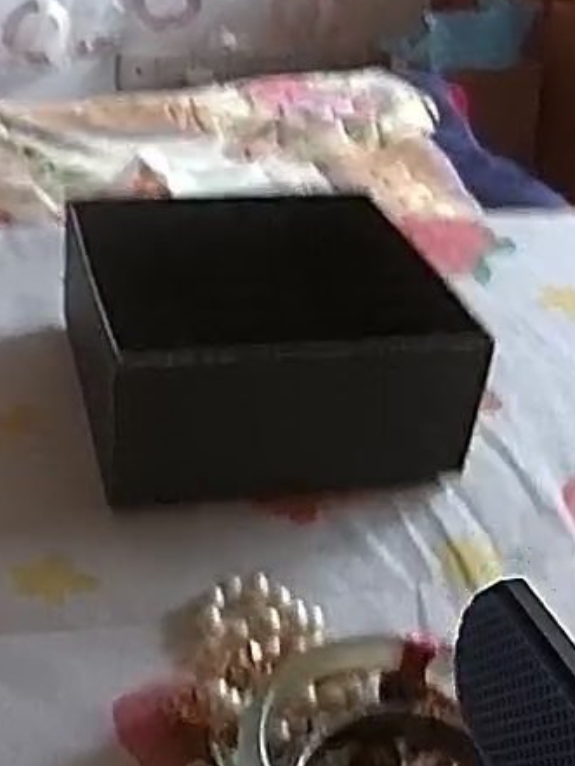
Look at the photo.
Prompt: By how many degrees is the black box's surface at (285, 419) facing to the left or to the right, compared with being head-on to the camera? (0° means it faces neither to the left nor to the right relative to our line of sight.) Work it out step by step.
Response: Normal (right, down, forward): (0.29, 0.54, -0.79)
Result: to the right by 20 deg

